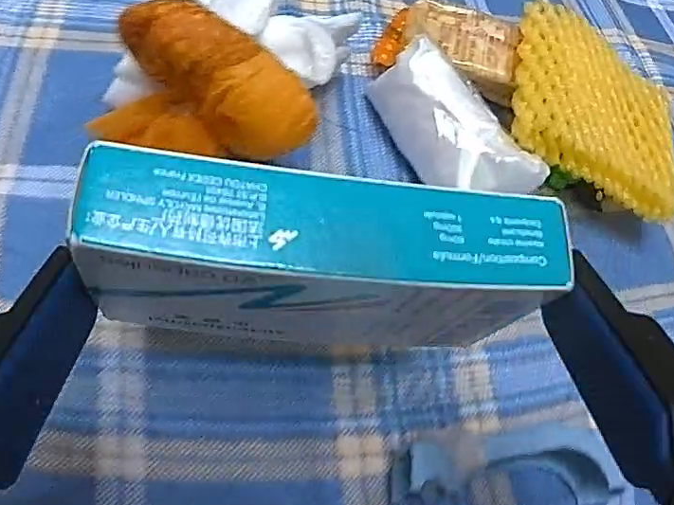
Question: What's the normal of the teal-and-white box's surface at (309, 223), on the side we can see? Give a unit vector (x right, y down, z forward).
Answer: [0.21, -0.25, -0.94]

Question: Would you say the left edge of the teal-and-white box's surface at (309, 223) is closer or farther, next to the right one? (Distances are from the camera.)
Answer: Closer.

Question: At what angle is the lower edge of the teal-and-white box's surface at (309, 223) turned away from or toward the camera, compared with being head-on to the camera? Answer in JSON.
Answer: {"direction": "toward", "degrees": 18}

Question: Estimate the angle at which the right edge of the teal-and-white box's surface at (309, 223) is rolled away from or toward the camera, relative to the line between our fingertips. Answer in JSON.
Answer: {"direction": "away", "degrees": 10}

